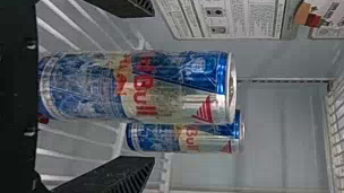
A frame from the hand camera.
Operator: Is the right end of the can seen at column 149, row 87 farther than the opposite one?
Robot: no
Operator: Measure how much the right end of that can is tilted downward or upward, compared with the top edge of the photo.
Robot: 3 degrees down
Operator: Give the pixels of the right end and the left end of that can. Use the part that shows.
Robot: column 236, row 92 and column 37, row 81
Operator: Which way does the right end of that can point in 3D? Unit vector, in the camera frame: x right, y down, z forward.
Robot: (0.93, 0.06, -0.36)
